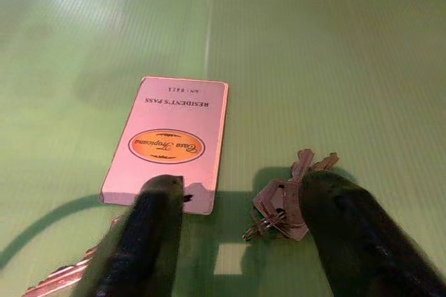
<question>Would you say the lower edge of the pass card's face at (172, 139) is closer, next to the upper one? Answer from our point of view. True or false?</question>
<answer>true</answer>
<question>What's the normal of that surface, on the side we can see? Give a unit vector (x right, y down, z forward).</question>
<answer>(0.01, -0.54, -0.84)</answer>
